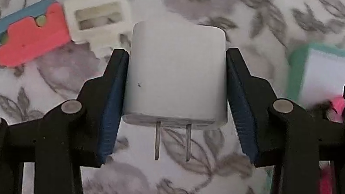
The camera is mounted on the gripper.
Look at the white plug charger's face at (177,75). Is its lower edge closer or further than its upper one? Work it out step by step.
Normal (right, down, forward): x=0.12, y=-0.26, z=-0.96
Result: Closer.
